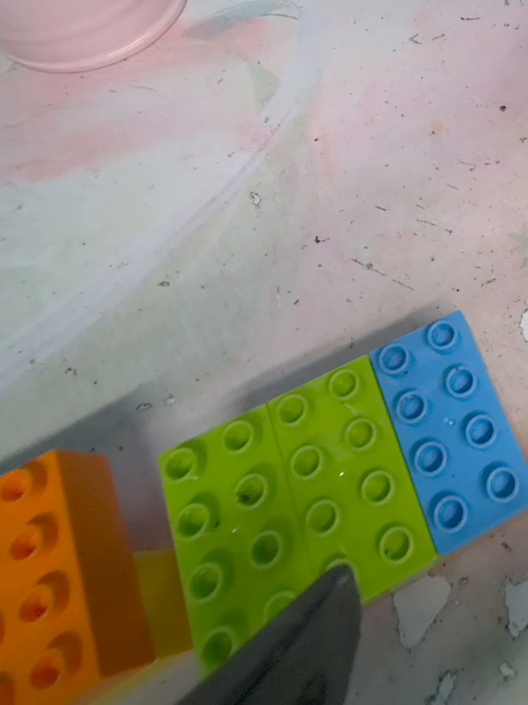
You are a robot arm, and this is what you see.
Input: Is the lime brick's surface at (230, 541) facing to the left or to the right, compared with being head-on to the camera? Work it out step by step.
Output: Normal (right, down, forward): [-0.48, -0.31, -0.82]
Result: Left
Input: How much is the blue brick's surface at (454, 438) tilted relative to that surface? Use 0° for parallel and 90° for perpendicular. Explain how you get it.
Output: Normal (right, down, forward): [-0.51, -0.30, -0.81]
Other normal: [-0.48, -0.31, -0.82]
Result: 2°
